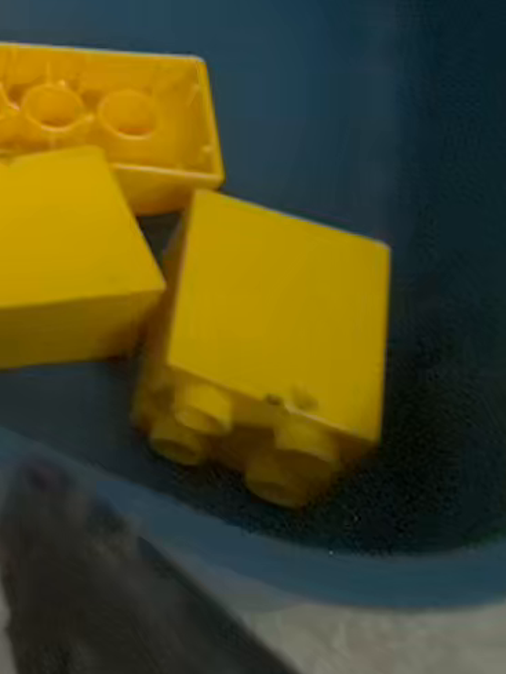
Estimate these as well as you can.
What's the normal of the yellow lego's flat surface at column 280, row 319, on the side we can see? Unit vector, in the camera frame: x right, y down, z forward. [0.30, -0.44, -0.85]
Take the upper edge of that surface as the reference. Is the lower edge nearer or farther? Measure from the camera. Nearer.
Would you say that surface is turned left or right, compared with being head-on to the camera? Right.
